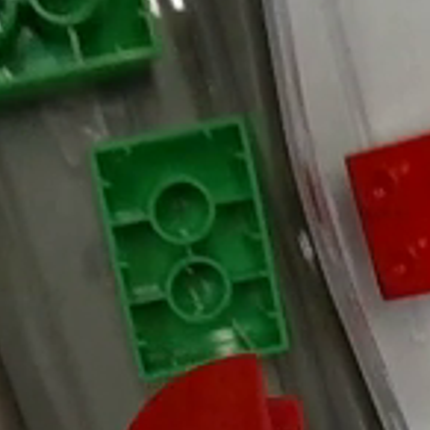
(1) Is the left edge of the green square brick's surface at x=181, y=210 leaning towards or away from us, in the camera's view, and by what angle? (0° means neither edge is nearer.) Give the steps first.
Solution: Normal (right, down, forward): [0.07, 0.10, -0.99]
Result: Towards by 2 degrees.
